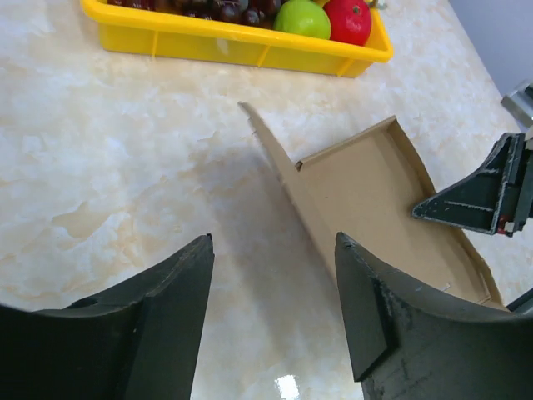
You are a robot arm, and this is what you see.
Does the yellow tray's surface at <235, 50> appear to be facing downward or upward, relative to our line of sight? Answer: down
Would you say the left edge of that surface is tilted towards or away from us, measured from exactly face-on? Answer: towards
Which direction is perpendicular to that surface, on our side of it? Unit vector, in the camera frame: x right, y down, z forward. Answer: x=0.16, y=0.98, z=-0.12
